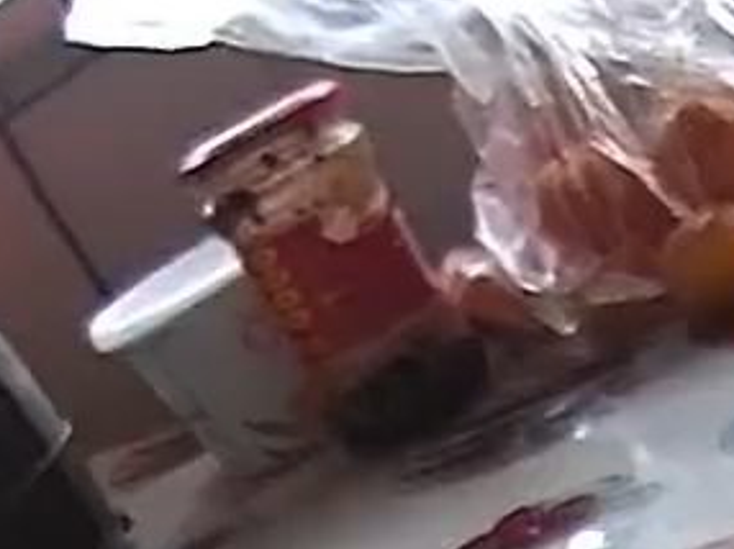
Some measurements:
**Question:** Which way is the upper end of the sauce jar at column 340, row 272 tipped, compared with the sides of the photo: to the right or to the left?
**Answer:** to the left

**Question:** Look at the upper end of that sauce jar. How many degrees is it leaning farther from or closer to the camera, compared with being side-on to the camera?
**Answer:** 10° closer to the camera

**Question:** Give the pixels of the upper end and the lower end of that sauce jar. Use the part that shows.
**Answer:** column 248, row 114 and column 433, row 432

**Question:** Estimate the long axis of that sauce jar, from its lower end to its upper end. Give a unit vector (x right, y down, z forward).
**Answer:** x=-0.49, y=-0.85, z=-0.18

